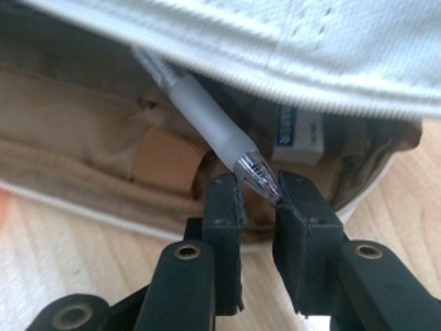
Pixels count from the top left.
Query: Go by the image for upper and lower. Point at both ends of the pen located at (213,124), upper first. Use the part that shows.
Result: (137,44) and (281,198)
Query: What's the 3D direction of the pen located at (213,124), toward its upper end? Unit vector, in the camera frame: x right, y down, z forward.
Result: x=-0.59, y=-0.68, z=0.44
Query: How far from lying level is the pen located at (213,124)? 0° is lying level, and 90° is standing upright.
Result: 9°.
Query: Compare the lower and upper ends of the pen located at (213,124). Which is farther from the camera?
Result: Upper.
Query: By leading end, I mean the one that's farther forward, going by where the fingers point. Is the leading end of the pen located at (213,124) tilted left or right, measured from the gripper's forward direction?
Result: Left.
